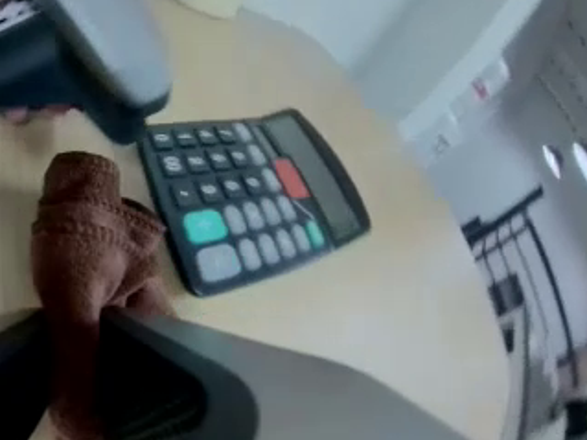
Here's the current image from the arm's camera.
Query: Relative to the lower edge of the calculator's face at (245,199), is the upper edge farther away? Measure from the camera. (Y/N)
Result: Y
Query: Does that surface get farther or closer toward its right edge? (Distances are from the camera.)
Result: farther
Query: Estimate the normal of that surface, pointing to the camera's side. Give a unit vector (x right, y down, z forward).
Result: [0.64, -0.41, -0.65]
